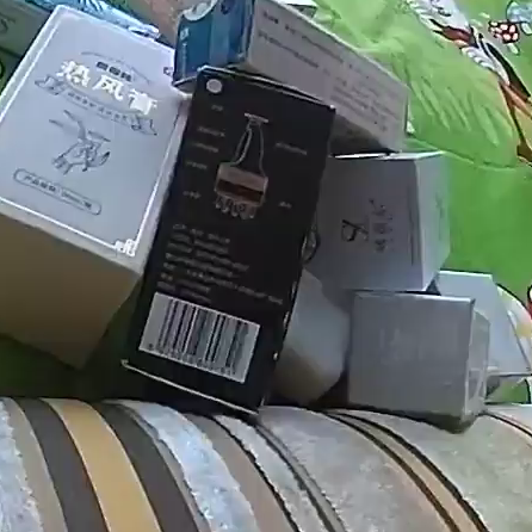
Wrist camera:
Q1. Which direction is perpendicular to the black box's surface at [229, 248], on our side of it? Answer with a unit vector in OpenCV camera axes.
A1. (0.16, -0.20, -0.97)

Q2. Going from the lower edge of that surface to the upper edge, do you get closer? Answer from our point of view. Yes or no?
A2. No

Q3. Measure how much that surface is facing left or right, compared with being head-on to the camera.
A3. 7° right

